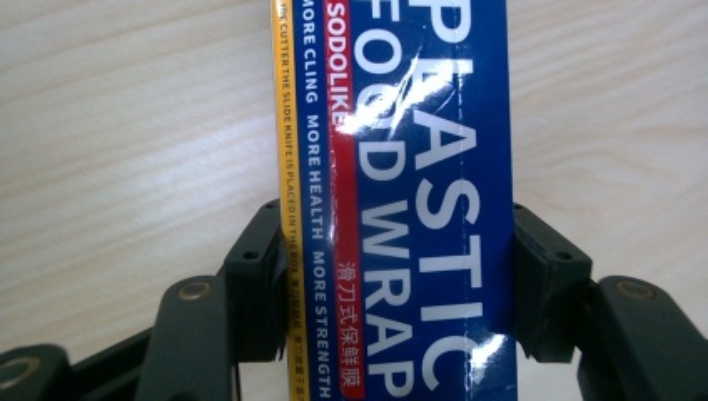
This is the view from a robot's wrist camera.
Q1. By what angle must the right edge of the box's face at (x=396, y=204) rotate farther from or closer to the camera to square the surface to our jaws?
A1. turn it closer to the camera by 3°

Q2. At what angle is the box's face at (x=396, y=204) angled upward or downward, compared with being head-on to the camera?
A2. down by 1°

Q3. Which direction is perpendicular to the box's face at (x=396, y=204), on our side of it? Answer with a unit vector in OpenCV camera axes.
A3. x=0.05, y=0.01, z=-1.00

